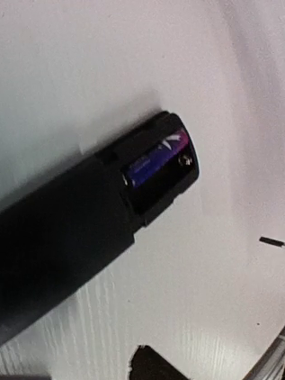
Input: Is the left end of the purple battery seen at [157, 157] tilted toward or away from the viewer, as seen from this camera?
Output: toward the viewer
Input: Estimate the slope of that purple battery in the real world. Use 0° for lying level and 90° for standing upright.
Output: 0 deg
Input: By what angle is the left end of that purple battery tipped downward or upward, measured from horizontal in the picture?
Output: 39 deg downward
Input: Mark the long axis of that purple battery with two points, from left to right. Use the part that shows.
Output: [128, 180] and [186, 133]
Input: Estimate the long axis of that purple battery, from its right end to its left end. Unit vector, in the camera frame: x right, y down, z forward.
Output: x=-0.62, y=0.51, z=-0.60
